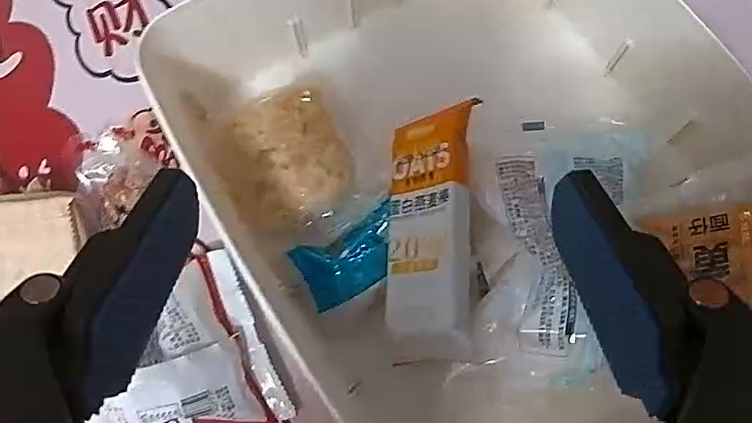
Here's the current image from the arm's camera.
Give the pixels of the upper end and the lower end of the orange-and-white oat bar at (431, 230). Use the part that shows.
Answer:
(428, 99) and (432, 360)
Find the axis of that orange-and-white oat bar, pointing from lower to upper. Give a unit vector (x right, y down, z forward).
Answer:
[0.01, -0.97, 0.24]
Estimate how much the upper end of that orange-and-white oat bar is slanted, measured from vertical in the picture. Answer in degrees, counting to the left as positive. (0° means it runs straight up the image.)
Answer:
1
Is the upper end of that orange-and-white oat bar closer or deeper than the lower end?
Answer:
Deeper
